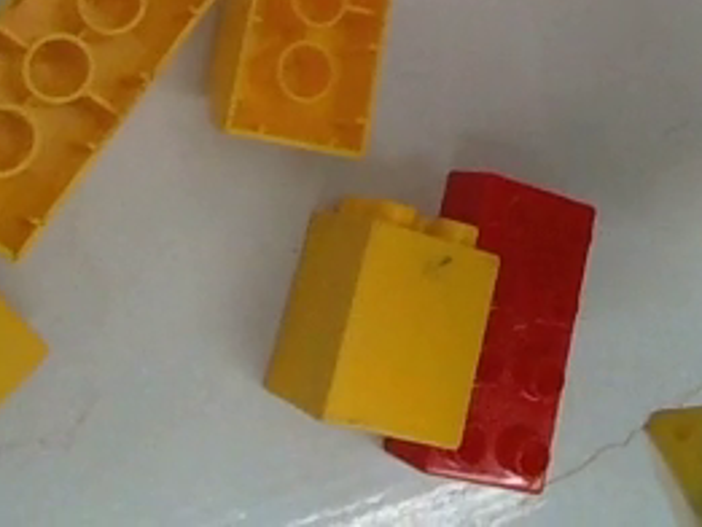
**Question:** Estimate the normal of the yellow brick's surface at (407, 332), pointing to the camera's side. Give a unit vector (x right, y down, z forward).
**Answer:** [0.41, 0.12, -0.90]

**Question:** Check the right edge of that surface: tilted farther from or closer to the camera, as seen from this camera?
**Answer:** Farther from the camera

